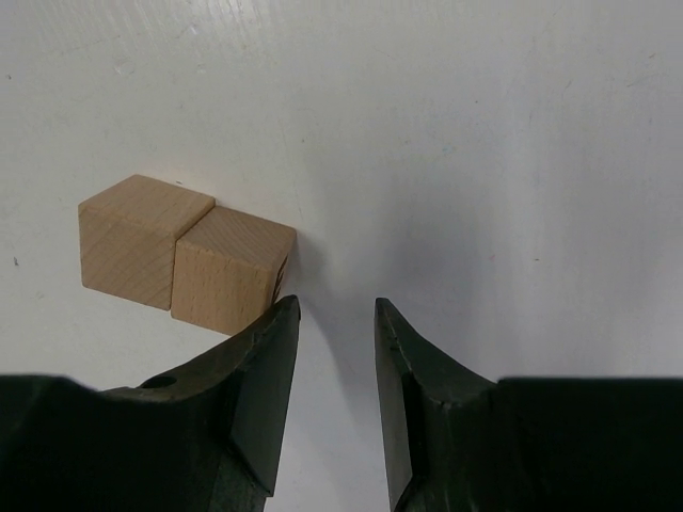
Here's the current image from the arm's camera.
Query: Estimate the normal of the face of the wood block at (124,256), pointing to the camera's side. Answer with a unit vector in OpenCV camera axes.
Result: (-0.13, 0.40, -0.91)
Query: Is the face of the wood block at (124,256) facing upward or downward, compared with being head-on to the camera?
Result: down
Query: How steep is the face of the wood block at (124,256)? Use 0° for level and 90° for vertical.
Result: 4°
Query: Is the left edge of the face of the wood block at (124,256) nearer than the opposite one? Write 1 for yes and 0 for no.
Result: 0
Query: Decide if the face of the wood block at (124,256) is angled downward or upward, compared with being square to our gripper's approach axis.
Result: up
